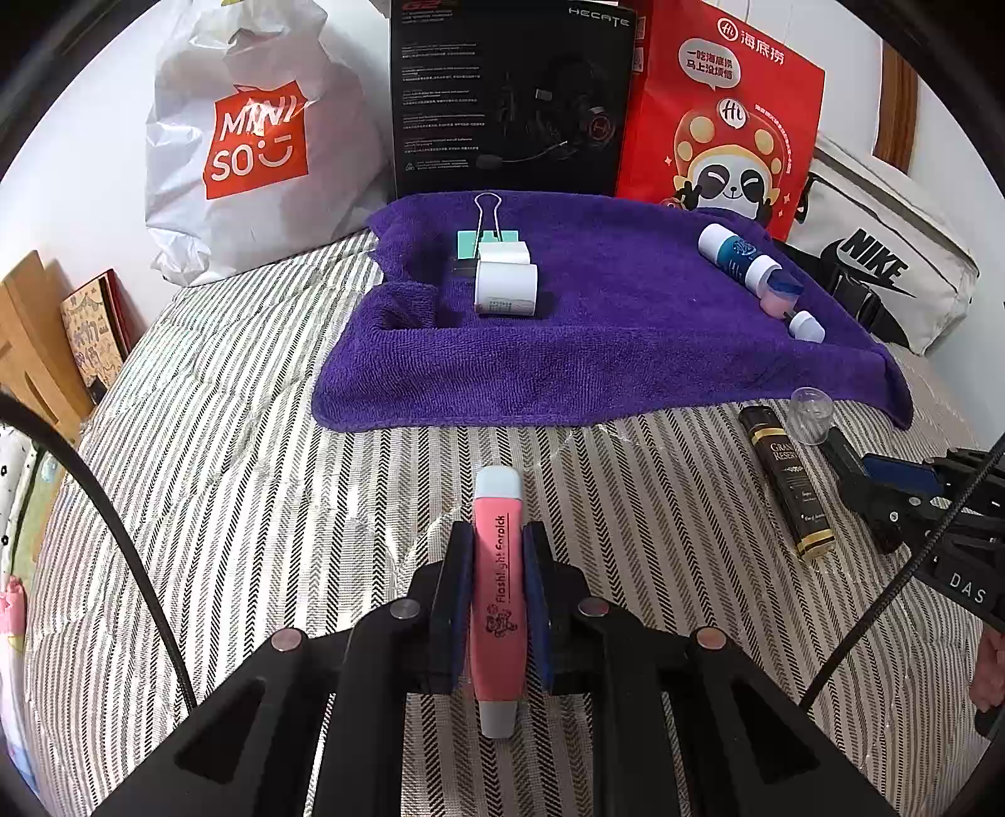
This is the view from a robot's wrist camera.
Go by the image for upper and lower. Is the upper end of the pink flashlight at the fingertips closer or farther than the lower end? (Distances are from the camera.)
Farther
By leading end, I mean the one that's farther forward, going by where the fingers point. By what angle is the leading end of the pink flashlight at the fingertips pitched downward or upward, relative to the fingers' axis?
42° up
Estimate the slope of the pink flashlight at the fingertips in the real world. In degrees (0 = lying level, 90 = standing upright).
7°
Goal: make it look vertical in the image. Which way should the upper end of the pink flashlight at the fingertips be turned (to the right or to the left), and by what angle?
Turn it 1° right
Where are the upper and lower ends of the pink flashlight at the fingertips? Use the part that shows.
x=496, y=465 and x=499, y=738
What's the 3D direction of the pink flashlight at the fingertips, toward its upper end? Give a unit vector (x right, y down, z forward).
[-0.02, -0.80, 0.60]
